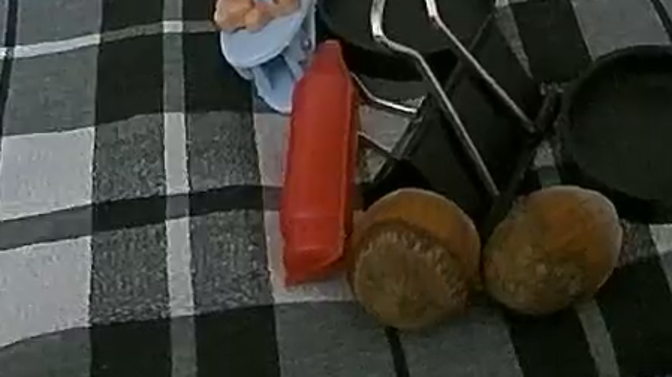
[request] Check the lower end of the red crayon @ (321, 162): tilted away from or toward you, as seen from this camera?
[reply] Toward.
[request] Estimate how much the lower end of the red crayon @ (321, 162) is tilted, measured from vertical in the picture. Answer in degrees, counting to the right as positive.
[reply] -4
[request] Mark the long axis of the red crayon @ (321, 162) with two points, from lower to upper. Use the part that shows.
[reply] (313, 284) and (329, 40)
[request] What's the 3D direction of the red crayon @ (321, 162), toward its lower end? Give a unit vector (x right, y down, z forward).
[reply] (-0.05, 0.83, -0.56)
